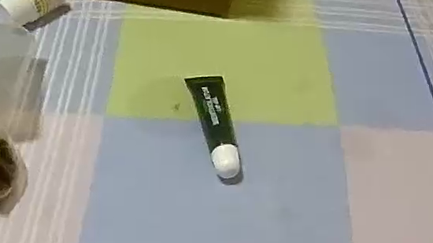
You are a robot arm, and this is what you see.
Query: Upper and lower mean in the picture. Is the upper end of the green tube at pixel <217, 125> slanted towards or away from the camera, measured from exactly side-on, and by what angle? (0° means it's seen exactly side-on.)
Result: away by 45 degrees
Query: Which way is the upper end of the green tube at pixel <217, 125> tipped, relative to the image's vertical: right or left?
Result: left
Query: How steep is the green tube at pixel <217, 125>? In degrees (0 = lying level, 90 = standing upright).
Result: 6 degrees
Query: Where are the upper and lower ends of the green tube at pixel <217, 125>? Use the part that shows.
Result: <202, 73> and <231, 178>
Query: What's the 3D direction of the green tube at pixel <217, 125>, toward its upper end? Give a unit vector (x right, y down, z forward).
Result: (-0.20, -0.69, 0.70)
